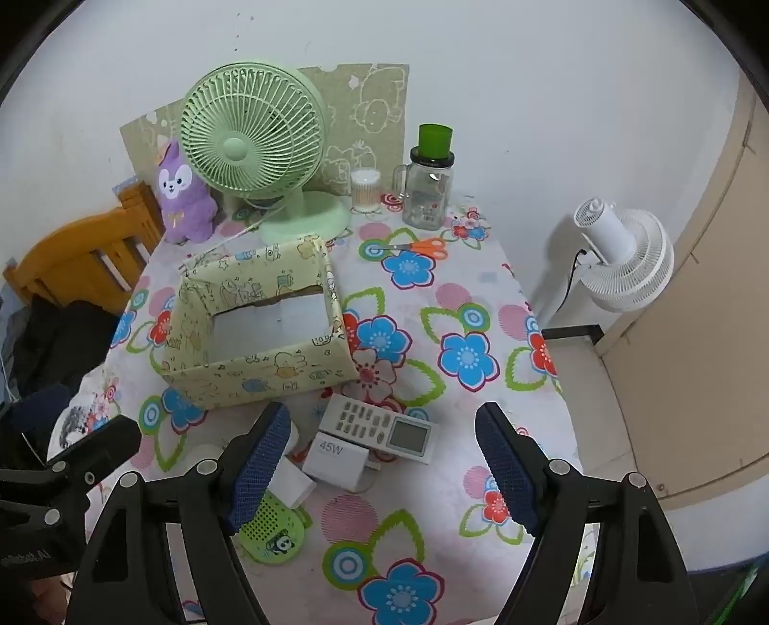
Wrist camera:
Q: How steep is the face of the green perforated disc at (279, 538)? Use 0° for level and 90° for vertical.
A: 1°.
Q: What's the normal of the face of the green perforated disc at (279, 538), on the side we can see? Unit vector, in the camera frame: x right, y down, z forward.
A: x=0.01, y=-0.60, z=-0.80
